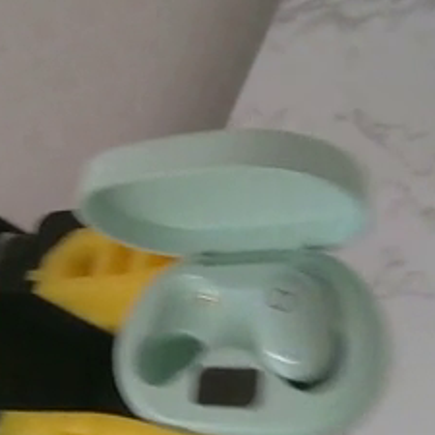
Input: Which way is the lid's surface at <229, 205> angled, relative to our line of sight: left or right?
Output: left
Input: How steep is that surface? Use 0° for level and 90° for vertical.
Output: 88 degrees
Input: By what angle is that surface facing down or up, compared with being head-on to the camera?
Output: down by 66 degrees
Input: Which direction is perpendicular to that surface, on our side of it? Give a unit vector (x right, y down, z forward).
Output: (-0.14, 0.91, -0.39)
